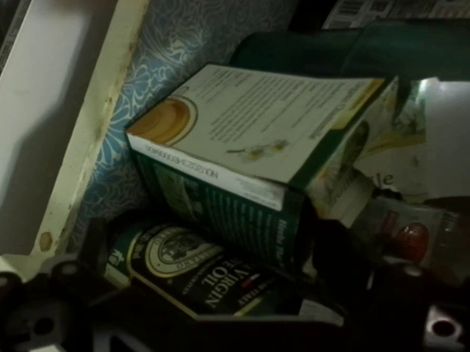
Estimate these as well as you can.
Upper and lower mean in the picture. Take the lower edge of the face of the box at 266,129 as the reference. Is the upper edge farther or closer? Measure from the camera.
Farther.

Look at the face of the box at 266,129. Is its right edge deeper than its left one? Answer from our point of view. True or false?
False.

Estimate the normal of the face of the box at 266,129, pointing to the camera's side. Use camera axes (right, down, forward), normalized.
x=-0.14, y=-0.73, z=-0.66

